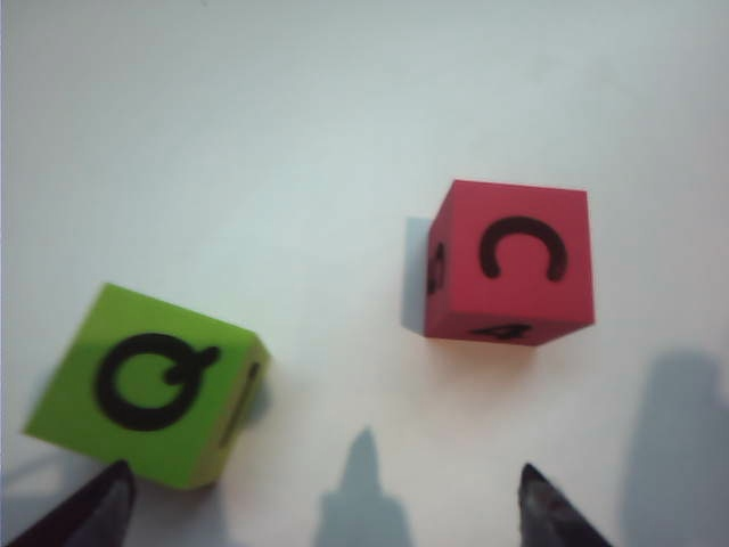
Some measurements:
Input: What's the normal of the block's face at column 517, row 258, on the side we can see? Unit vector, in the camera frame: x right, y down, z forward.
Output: x=0.07, y=-0.29, z=-0.95
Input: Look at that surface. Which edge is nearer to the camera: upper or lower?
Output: the lower edge
